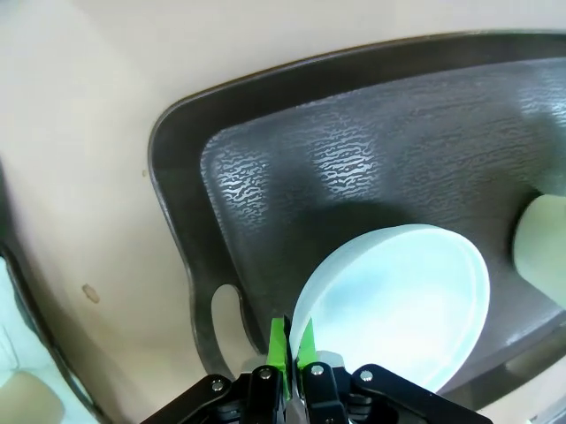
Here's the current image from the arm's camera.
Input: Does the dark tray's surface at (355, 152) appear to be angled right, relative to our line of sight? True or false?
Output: True.
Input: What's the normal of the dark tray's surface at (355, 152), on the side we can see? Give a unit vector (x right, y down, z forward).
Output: [0.13, 0.26, -0.96]
